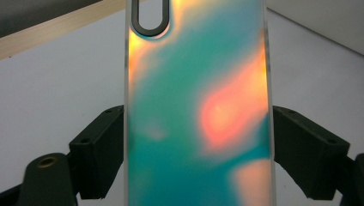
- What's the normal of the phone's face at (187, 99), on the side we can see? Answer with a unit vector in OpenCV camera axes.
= (0.03, -0.07, -1.00)
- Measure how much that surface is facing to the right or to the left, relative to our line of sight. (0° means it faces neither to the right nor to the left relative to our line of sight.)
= 3° to the right.
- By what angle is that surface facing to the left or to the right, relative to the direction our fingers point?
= 2° to the right.
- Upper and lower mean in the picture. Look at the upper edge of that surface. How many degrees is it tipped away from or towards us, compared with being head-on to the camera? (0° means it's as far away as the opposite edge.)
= 5° away from us.
